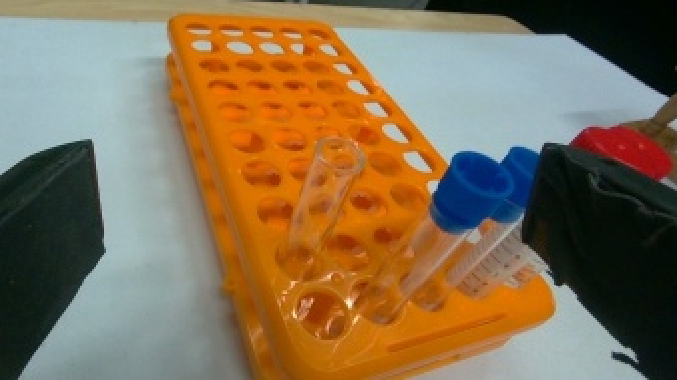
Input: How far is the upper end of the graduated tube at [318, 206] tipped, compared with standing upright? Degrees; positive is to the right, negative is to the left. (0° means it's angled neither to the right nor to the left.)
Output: 0
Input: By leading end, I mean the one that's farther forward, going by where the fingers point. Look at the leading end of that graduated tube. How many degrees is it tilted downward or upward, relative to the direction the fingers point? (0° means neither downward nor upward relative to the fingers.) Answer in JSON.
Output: {"direction": "down", "degrees": 63}
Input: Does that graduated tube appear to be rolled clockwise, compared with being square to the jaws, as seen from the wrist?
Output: yes
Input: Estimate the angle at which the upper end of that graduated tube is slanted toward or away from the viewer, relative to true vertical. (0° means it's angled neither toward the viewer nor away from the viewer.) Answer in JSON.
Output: {"direction": "toward", "degrees": 4}
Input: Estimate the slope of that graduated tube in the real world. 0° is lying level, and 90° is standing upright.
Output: 86°
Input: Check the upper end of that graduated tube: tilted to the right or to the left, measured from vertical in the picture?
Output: right
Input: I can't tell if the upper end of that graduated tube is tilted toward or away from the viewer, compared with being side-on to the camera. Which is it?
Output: toward
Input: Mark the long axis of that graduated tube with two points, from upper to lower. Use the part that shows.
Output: [349, 139] and [287, 275]
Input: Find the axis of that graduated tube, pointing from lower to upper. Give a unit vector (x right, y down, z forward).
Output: (0.30, -0.62, -0.72)
